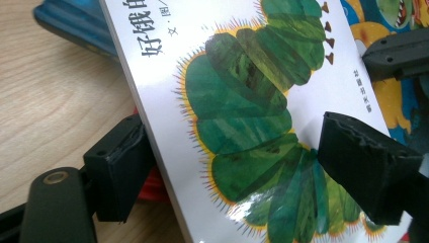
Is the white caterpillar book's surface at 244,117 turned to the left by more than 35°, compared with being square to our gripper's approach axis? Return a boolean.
False
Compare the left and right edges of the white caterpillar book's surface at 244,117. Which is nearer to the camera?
The left edge
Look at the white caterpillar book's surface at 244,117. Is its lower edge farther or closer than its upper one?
Closer
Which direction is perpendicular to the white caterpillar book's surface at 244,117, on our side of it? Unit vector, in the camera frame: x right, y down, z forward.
(0.39, -0.12, -0.91)
